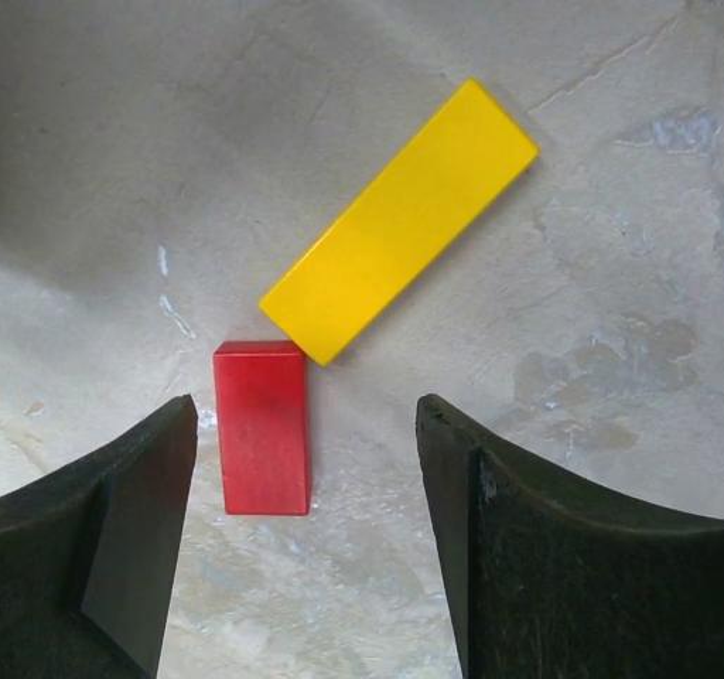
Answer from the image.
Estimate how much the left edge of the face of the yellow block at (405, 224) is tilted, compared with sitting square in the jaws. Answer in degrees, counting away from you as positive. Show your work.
Normal (right, down, forward): [0.02, 0.24, -0.97]
Line between the fingertips: [0.99, 0.00, 0.10]
Result: 5
